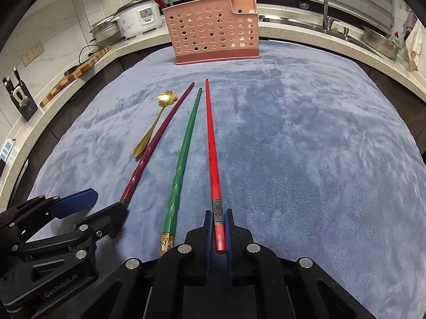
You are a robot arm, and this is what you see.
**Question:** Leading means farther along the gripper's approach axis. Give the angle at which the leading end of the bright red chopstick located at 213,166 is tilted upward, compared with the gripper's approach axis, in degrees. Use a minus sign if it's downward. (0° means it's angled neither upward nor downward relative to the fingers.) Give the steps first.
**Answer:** Ends: upper 206,79; lower 221,253
Axis, lower to upper (right, down, forward): [-0.07, -0.79, 0.61]
Fingers: [0.04, -0.17, 0.98]
Result: 42

